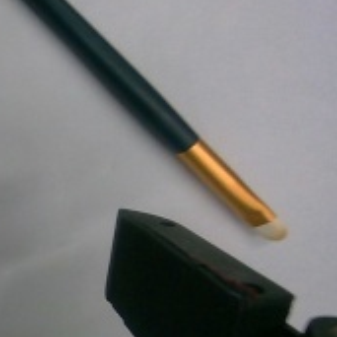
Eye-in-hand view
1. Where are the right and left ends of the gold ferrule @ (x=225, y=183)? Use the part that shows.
(x=265, y=223) and (x=187, y=147)
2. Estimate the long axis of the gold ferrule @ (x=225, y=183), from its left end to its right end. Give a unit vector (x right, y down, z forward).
(0.60, 0.65, 0.45)
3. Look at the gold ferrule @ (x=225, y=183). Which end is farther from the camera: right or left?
Right.
